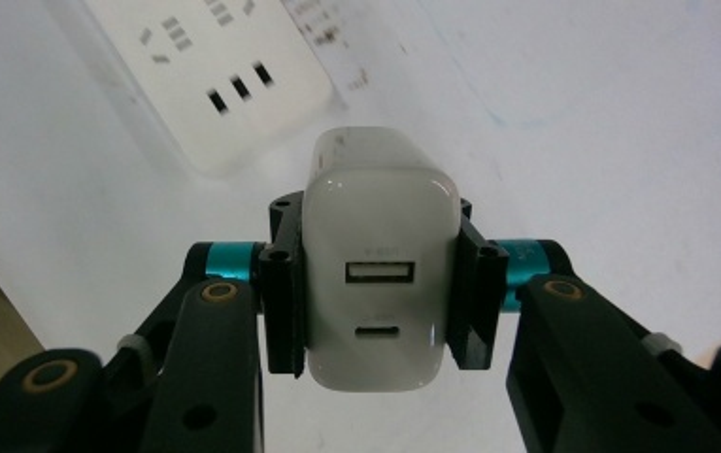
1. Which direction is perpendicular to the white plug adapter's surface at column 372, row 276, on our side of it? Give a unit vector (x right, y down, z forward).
(0.09, 0.29, -0.95)
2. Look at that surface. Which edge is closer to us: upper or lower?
The upper edge.
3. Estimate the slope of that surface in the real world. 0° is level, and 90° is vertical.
17 deg.
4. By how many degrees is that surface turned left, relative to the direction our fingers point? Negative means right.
0
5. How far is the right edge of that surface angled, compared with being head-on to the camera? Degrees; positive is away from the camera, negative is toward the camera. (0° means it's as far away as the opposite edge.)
7
